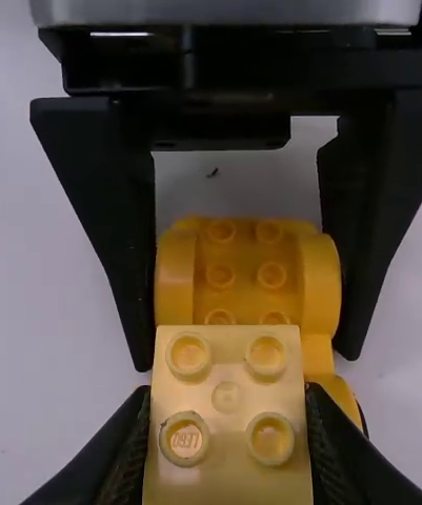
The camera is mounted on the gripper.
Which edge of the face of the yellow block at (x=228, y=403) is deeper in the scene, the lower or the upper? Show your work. Normal (right, down, forward): [-0.04, -0.51, -0.86]
Result: Upper
